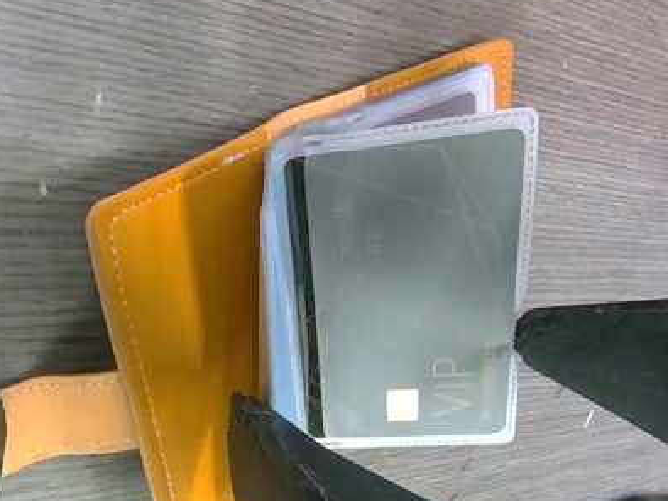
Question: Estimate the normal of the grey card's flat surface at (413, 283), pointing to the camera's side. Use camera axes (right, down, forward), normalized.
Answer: x=0.04, y=0.34, z=-0.94

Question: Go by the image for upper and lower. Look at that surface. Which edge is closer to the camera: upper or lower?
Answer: the upper edge

